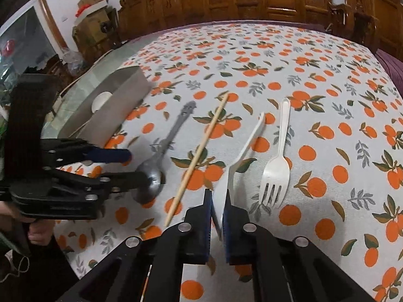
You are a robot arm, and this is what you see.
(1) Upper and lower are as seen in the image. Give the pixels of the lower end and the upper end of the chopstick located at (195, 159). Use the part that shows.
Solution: (165, 226) and (228, 92)
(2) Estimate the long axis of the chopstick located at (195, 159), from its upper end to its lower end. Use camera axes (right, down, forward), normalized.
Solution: (-0.38, 0.82, -0.42)
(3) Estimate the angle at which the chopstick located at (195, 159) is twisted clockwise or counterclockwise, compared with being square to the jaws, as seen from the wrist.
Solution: clockwise by 27°
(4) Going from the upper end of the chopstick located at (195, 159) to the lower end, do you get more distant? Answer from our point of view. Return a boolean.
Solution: false
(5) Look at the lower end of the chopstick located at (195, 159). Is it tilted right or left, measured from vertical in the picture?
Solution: left
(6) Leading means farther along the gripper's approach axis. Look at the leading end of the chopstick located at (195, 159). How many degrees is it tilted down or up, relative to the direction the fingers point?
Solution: up by 47°
